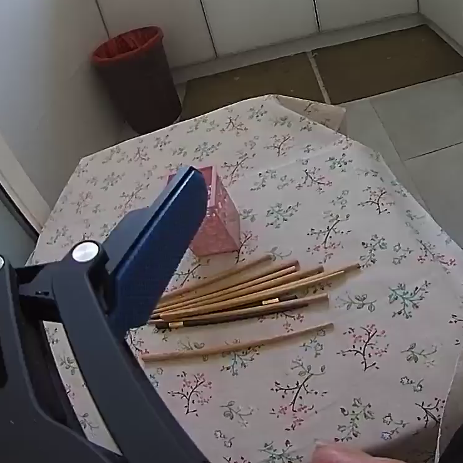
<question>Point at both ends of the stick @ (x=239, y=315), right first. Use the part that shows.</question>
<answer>(x=328, y=295) and (x=150, y=326)</answer>
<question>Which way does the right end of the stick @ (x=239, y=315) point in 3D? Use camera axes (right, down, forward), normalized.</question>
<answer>(0.94, -0.24, -0.25)</answer>
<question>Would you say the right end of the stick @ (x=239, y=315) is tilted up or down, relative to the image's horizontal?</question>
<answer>Up</answer>
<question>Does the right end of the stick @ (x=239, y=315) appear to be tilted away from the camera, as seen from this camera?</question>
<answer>No</answer>
